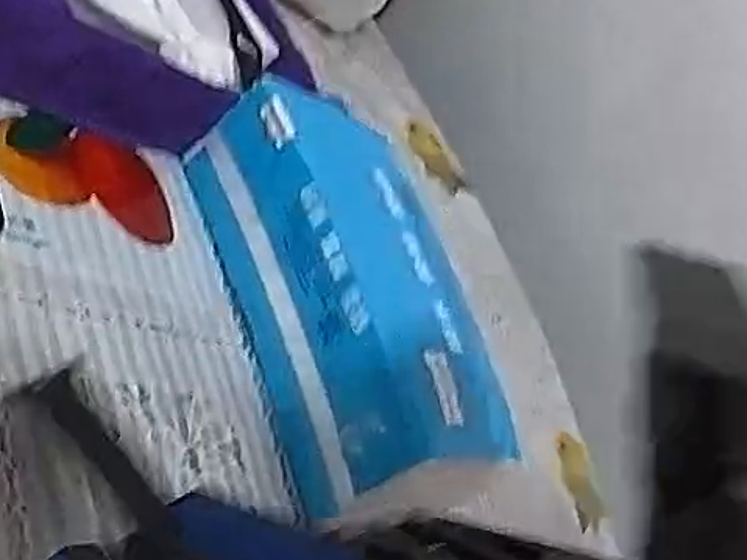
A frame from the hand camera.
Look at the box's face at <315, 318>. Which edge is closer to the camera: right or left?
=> right
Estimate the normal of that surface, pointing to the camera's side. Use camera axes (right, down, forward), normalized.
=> [-0.55, -0.13, -0.82]
